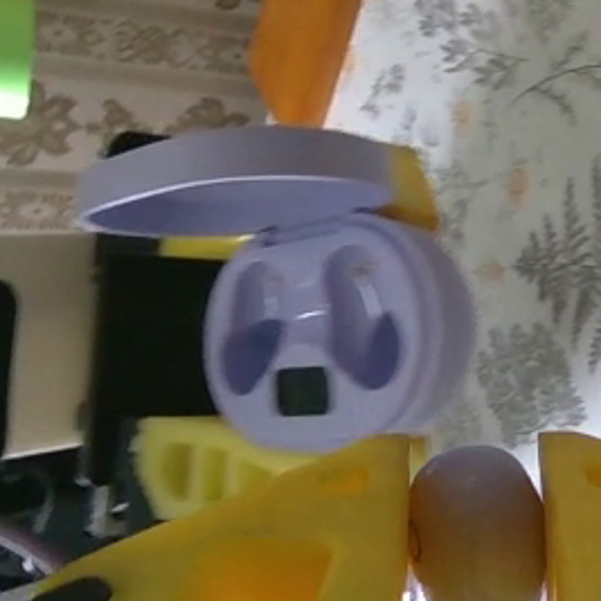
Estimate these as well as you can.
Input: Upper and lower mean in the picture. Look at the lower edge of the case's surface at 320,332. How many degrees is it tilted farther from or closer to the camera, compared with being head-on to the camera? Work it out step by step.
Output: Normal (right, down, forward): (-0.73, -0.02, -0.68)
Result: 0°.
